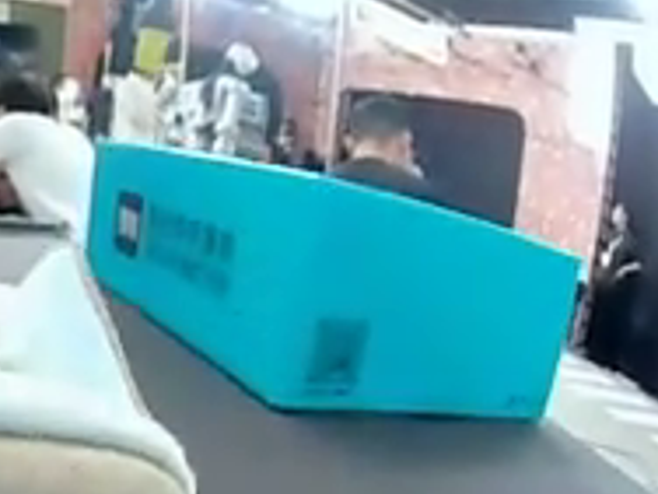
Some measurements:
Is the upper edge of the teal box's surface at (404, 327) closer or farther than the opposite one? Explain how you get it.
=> Normal (right, down, forward): [0.61, 0.20, -0.77]
Result: Closer
